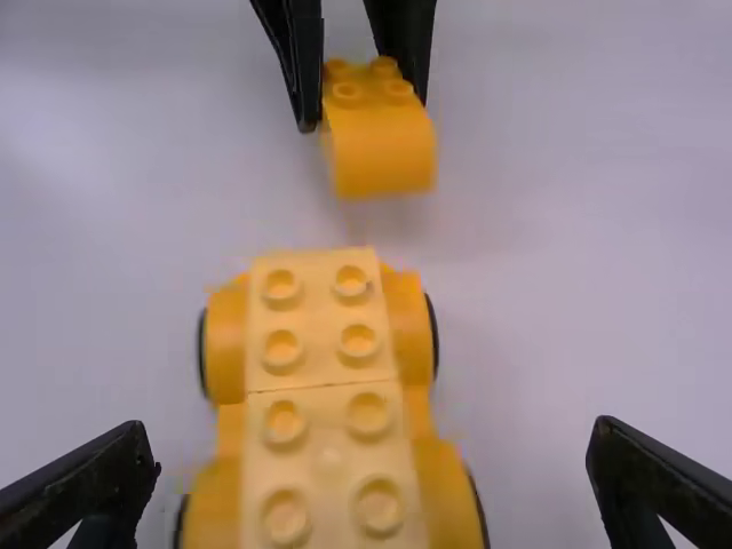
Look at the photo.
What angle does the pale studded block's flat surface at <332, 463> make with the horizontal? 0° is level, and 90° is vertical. 2°
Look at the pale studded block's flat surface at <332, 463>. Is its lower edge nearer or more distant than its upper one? nearer
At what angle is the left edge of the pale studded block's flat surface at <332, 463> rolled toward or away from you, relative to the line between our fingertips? toward by 3°
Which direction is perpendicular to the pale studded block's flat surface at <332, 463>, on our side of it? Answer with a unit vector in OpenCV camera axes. (0.03, -0.60, -0.80)
